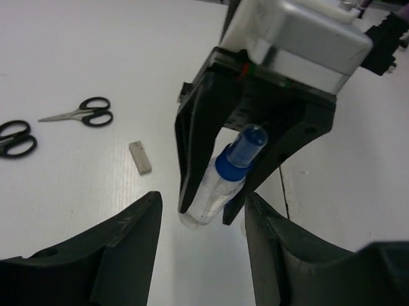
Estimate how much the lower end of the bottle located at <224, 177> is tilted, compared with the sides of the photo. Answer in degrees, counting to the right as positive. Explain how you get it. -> Ends: lower <190, 229>; upper <258, 125>
Result: -33
